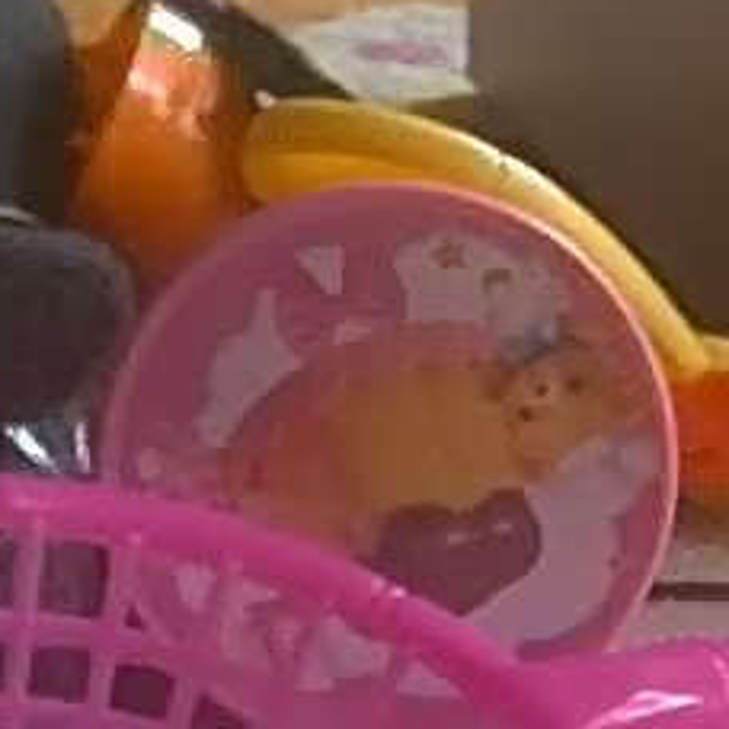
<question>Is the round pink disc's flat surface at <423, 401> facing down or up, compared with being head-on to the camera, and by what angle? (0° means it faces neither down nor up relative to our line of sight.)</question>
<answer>Down by 8°.</answer>
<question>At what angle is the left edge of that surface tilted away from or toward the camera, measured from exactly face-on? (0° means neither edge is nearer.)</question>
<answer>Toward by 7°.</answer>
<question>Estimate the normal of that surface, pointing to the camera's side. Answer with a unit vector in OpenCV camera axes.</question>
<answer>(0.10, 0.12, -0.99)</answer>
